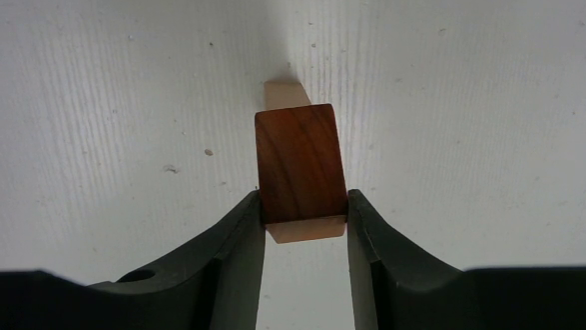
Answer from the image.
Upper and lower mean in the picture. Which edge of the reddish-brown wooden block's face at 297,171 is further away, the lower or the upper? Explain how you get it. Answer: Normal (right, down, forward): x=-0.02, y=-0.26, z=-0.97
Result: the upper edge
